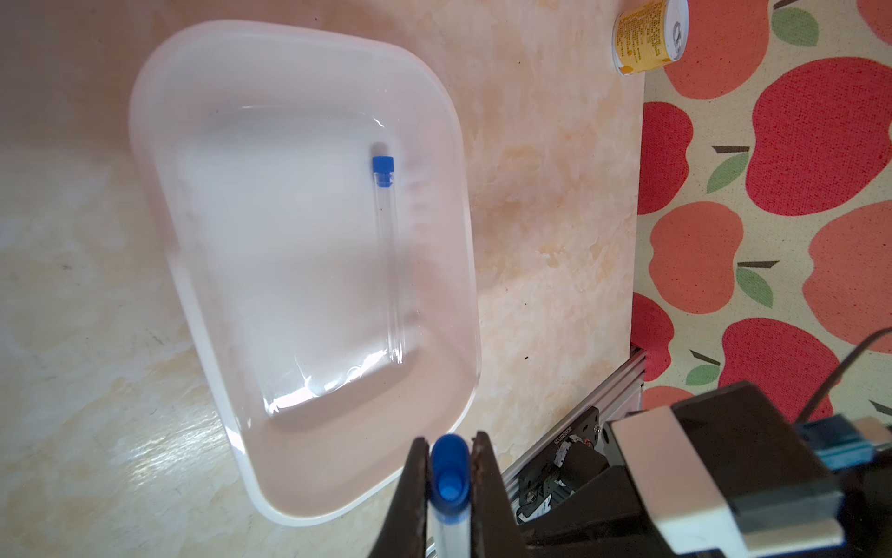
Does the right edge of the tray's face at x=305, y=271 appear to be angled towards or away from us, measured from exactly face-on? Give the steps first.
Normal (right, down, forward): x=0.62, y=0.16, z=-0.77
Result: away from us
